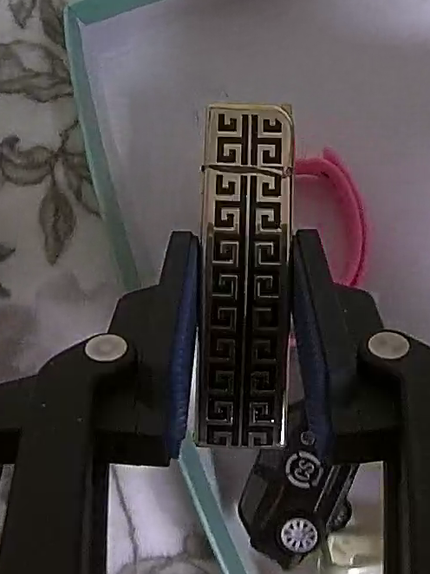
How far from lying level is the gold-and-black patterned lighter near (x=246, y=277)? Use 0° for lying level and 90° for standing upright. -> 8°
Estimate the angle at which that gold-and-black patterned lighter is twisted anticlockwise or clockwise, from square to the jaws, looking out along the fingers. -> 3° clockwise
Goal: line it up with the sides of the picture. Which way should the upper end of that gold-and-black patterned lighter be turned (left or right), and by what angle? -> Turn it 3° left
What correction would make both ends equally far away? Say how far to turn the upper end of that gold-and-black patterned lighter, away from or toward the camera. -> Turn it 2° away from the camera
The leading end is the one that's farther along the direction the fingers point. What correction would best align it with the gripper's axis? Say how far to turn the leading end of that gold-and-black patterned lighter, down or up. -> Turn it 59° down
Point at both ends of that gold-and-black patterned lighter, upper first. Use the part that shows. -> (x=254, y=103) and (x=237, y=448)
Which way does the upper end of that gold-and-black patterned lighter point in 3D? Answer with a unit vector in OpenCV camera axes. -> x=0.05, y=-1.00, z=-0.06
